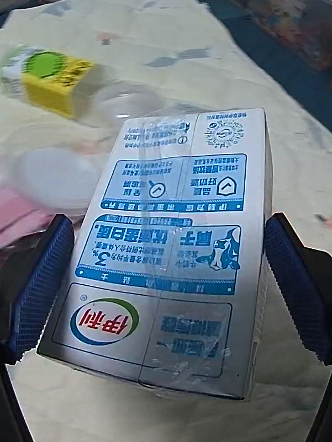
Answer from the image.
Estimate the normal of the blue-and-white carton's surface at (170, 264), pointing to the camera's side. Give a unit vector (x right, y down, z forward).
(-0.22, -0.50, -0.84)
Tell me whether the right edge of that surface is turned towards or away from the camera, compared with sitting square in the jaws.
towards
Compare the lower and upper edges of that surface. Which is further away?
upper
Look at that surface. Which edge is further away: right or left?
left
